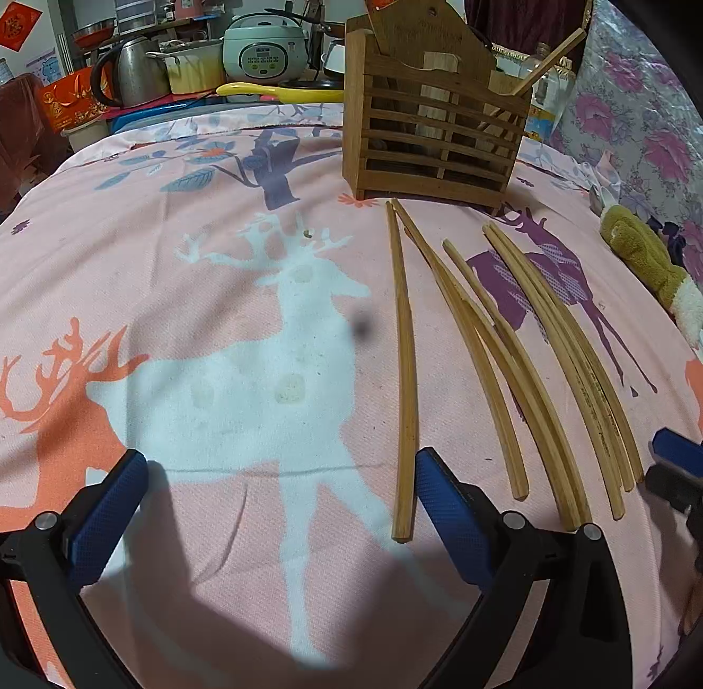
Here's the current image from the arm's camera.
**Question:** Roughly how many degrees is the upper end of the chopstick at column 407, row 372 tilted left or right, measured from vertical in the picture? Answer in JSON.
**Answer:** {"direction": "left", "degrees": 2}

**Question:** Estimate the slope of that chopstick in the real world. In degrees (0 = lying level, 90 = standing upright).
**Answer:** 0°

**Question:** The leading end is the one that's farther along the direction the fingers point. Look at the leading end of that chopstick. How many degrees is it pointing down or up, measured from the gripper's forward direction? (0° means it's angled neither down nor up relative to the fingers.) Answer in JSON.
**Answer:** {"direction": "up", "degrees": 41}

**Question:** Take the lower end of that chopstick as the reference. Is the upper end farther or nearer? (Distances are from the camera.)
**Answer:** farther

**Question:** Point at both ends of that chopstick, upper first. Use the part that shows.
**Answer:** column 389, row 202 and column 401, row 542

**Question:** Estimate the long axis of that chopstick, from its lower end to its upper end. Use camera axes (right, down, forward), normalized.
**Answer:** (0.06, -0.78, 0.62)

